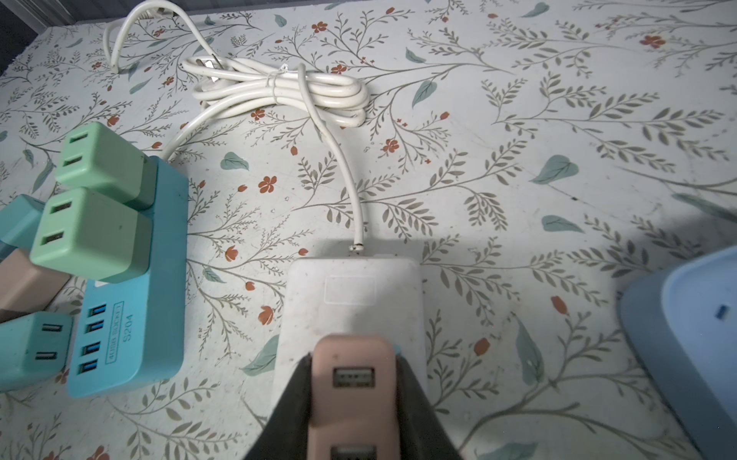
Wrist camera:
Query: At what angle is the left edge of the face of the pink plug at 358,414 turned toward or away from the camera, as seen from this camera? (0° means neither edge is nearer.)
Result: Away by 2 degrees
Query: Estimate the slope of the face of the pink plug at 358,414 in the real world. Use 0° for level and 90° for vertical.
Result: 9 degrees
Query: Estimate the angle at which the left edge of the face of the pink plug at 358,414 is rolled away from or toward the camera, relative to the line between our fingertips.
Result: Away by 3 degrees
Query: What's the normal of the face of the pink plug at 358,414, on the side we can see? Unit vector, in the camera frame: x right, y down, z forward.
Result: x=0.00, y=-0.29, z=-0.96
